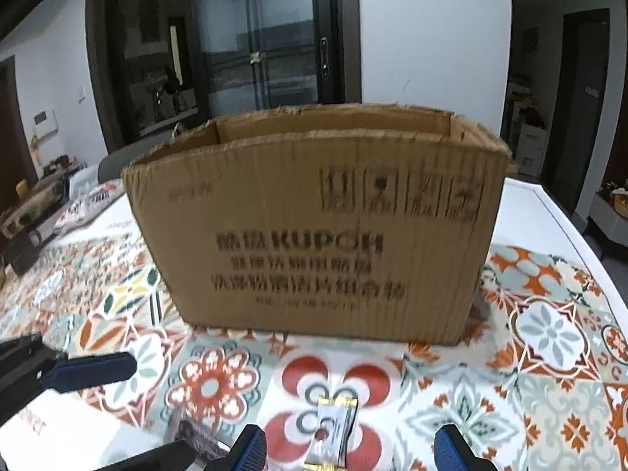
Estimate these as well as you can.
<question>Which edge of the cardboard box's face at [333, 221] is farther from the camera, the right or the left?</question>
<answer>The left edge.</answer>
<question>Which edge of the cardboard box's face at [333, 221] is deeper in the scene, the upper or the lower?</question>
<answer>The lower edge.</answer>
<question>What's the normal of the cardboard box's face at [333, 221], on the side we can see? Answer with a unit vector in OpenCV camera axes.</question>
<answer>(-0.21, 0.53, -0.83)</answer>
